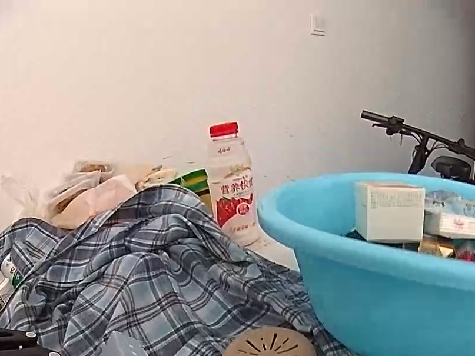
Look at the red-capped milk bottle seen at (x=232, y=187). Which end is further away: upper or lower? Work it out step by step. Ends: upper (x=220, y=123); lower (x=245, y=252)
Axis, lower to upper (right, down, forward): x=-0.20, y=-0.97, z=-0.15
Result: Lower
